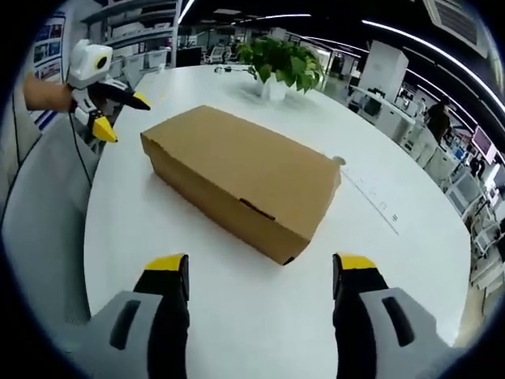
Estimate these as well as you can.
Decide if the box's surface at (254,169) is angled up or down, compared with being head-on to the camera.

Up.

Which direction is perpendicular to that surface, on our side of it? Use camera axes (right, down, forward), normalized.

x=0.11, y=-0.67, z=-0.74

